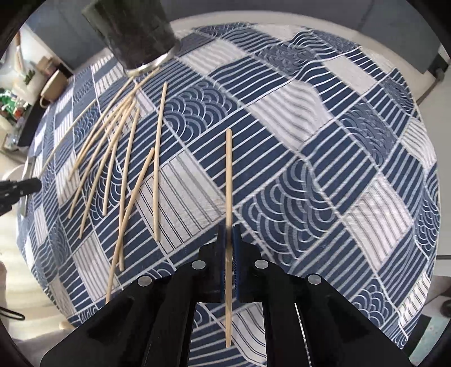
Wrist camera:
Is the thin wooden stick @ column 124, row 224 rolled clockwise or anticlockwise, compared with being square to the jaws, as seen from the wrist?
clockwise
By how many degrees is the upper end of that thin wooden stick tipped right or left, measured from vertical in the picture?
right by 17 deg
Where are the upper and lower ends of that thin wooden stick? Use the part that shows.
column 154, row 148 and column 107, row 303
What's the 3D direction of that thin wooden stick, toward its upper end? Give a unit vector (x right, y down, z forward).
[0.35, -0.92, 0.17]
